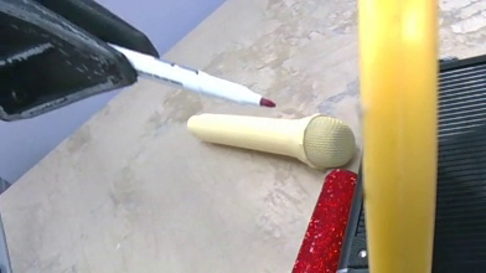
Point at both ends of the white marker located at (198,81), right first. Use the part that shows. (274,106) and (109,53)
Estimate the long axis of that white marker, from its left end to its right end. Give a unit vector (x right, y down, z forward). [0.85, 0.24, -0.47]
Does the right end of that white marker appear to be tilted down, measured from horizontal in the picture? Yes.
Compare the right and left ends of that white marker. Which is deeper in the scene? Left.
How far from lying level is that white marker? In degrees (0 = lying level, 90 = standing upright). 23°.
